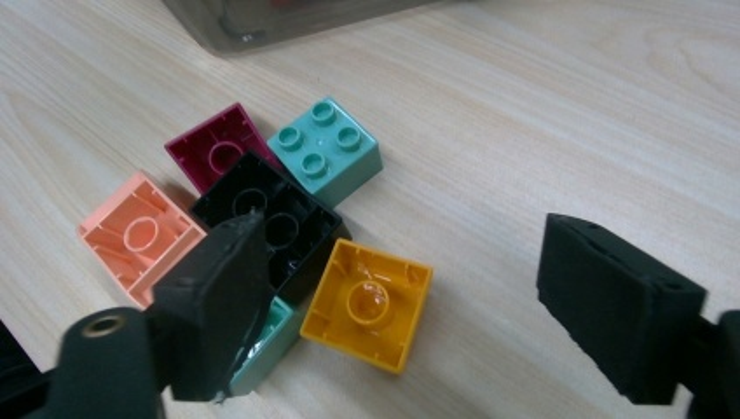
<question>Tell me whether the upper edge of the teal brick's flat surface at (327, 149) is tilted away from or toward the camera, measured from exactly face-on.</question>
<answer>Away.</answer>
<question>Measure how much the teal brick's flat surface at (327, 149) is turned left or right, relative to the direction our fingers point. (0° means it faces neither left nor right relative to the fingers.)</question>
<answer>Left by 10°.</answer>
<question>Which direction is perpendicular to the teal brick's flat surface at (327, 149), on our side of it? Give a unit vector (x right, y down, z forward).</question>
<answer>(-0.12, -0.39, -0.91)</answer>
